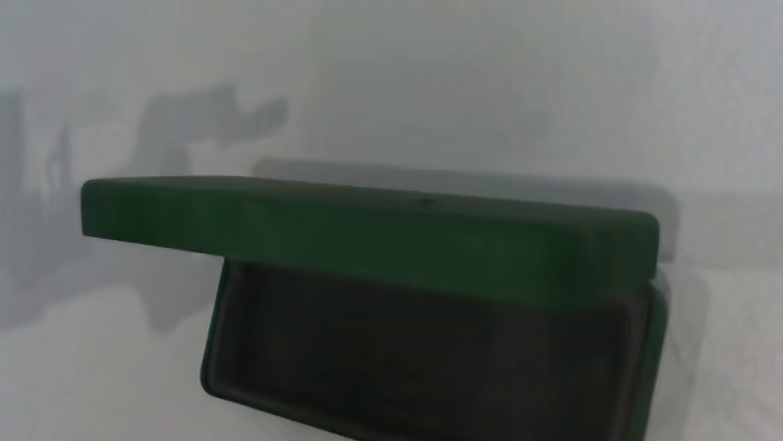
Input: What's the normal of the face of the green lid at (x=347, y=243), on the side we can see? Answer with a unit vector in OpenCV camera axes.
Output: [-0.55, -0.12, -0.83]
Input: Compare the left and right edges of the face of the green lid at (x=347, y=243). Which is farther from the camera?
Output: The left edge.
